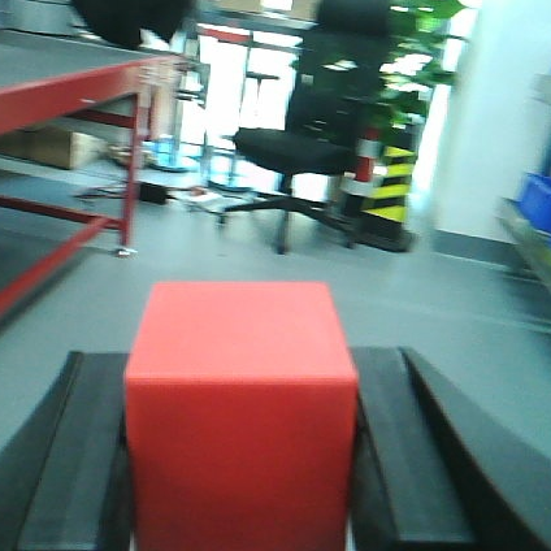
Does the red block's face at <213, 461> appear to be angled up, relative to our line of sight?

no

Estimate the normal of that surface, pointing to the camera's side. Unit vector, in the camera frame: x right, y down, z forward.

(0.10, 0.42, -0.90)

